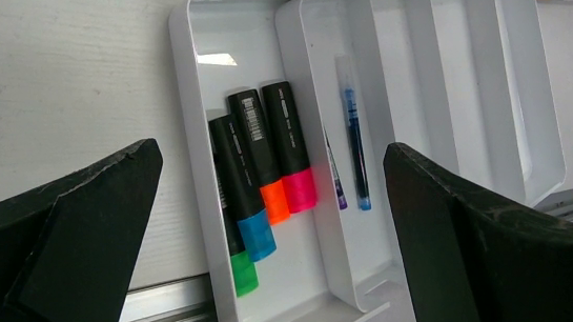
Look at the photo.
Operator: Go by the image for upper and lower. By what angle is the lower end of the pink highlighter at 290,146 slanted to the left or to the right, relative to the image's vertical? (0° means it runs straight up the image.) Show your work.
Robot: Ends: lower 305,210; upper 275,83
Result: Right by 13°.
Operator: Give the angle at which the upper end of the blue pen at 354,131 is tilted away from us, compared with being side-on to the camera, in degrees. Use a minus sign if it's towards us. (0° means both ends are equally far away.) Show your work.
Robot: Ends: upper 342,55; lower 366,210
Axis, lower to upper (right, down, forward): x=-0.15, y=-0.98, z=-0.14
Result: -6
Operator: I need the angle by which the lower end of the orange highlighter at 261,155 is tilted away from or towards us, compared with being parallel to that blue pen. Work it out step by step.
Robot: Ends: lower 282,222; upper 241,91
Axis, upper to lower (right, down, forward): x=0.29, y=0.93, z=0.22
Other ends: lower 366,210; upper 342,55
Other axis, upper to lower: x=0.15, y=0.98, z=0.14
Result: Away by 4°.
